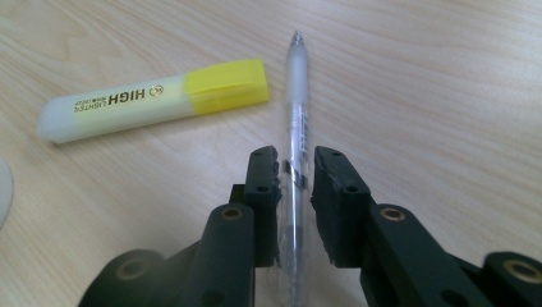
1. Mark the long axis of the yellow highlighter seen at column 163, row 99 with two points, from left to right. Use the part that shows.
column 34, row 128 and column 265, row 76
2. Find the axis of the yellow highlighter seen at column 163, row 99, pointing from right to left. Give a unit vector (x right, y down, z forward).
[-0.98, 0.22, -0.01]
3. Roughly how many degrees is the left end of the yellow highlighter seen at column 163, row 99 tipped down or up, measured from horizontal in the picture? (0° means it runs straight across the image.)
Down by 13°.
